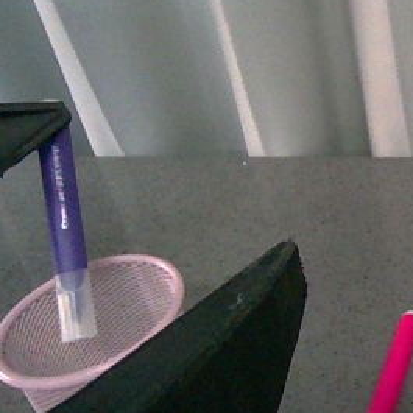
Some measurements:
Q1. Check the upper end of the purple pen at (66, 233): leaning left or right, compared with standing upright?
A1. Right

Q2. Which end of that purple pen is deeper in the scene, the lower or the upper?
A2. Lower

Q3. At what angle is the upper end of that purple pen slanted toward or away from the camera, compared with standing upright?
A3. 8 degrees away

